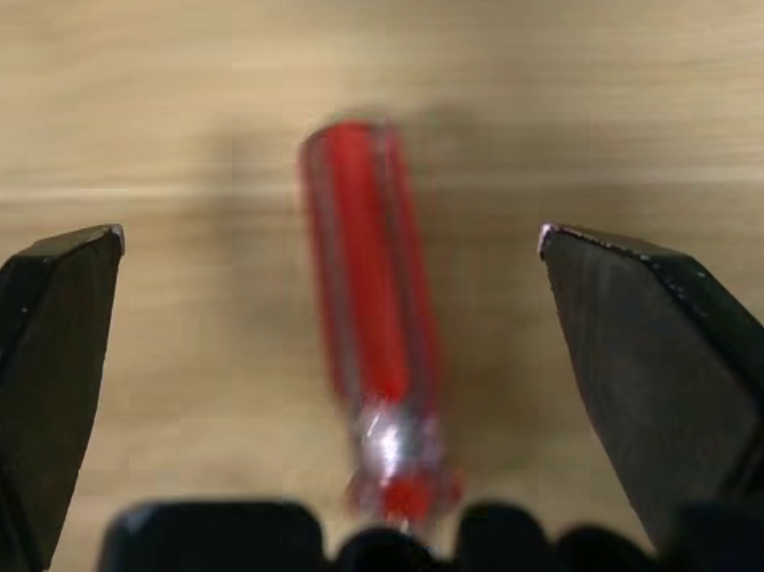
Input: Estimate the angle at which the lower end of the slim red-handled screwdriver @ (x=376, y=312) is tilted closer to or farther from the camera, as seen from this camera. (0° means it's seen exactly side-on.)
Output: 6° closer
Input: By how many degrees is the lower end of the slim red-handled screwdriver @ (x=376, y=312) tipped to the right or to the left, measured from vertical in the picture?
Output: 8° right
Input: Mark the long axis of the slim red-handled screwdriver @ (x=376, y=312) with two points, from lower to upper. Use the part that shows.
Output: (x=408, y=528) and (x=348, y=120)
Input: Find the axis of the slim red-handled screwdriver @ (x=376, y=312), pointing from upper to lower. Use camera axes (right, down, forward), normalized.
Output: [0.14, 0.98, -0.14]
